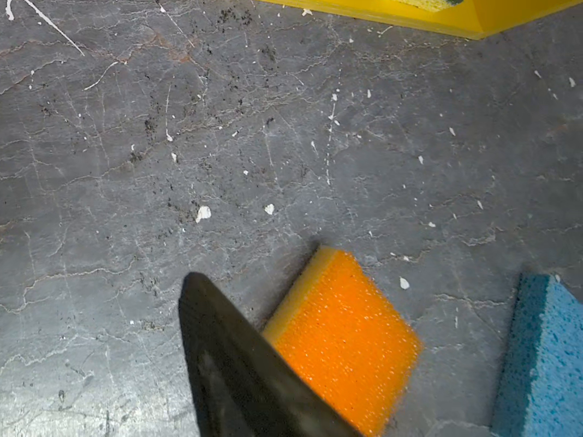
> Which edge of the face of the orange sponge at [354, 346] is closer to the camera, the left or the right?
the left edge
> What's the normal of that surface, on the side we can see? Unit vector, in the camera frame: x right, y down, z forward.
x=0.67, y=-0.08, z=-0.74
